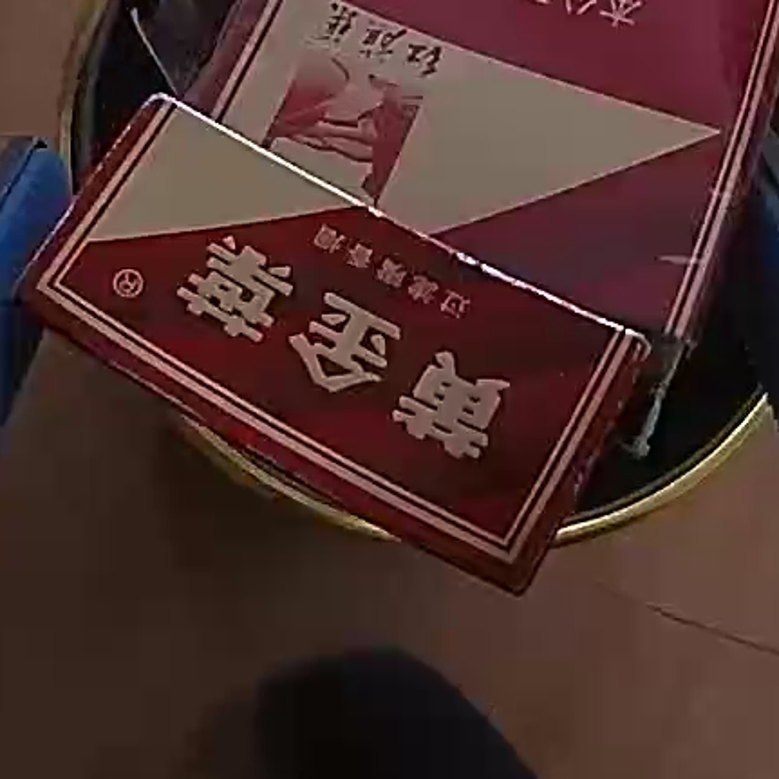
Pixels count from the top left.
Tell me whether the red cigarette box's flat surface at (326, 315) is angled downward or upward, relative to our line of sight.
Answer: Up
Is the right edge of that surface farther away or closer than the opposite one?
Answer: Closer
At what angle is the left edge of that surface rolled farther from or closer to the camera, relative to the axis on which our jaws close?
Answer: Farther by 7 deg
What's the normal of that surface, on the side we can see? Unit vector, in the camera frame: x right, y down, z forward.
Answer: x=-0.11, y=-0.10, z=-0.99
